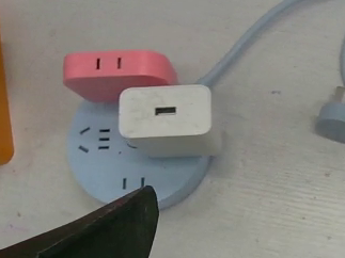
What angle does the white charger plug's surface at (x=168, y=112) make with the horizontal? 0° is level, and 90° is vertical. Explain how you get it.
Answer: Normal (right, down, forward): (-0.22, -0.26, -0.94)
Up: (-0.24, -0.29, -0.93)
Result: 2°.
